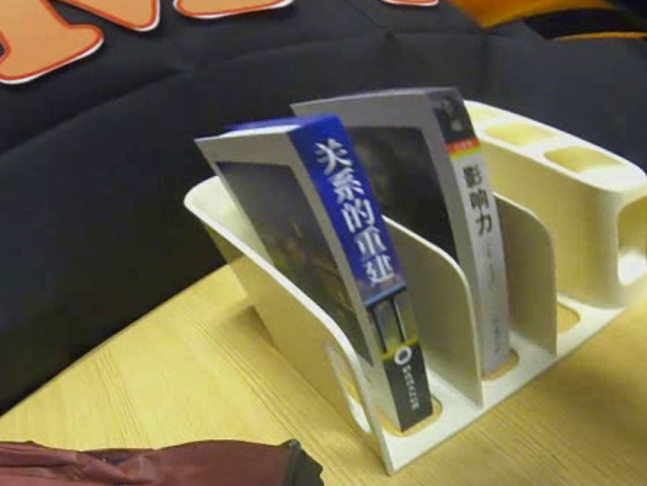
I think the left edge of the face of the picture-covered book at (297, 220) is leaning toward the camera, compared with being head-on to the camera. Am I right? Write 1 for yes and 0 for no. 0
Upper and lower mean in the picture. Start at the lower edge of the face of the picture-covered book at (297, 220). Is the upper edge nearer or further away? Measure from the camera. Nearer
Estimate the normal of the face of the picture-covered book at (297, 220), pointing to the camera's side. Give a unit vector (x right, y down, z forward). (-0.83, 0.43, -0.36)
